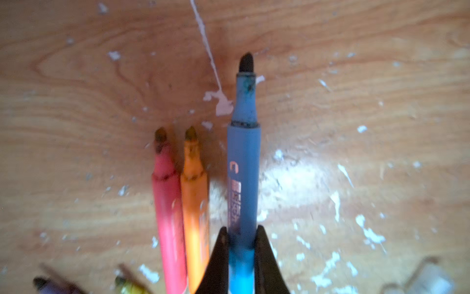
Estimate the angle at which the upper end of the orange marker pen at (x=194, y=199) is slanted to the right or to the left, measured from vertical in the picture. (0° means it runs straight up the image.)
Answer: to the left by 3°
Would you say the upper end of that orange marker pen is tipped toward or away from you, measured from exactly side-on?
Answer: toward me
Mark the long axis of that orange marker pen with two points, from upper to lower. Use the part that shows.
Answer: (x=190, y=126) and (x=199, y=292)
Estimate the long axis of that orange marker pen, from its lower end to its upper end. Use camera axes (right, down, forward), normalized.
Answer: (0.02, -0.95, -0.32)
